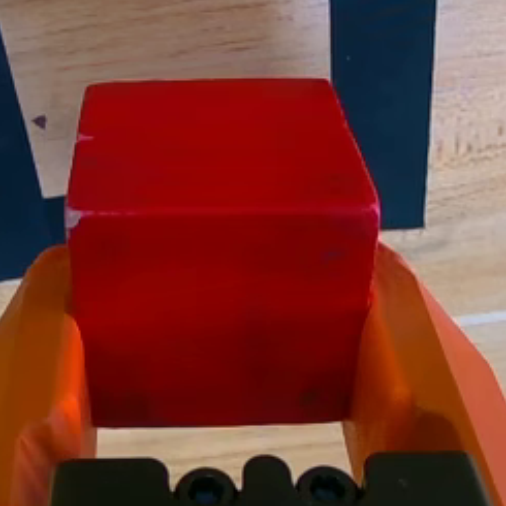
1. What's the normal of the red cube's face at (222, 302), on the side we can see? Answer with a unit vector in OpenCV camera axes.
[0.12, 0.56, -0.82]
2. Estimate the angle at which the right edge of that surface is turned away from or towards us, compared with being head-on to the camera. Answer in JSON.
{"direction": "away", "degrees": 6}
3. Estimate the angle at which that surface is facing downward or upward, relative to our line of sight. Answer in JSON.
{"direction": "down", "degrees": 38}
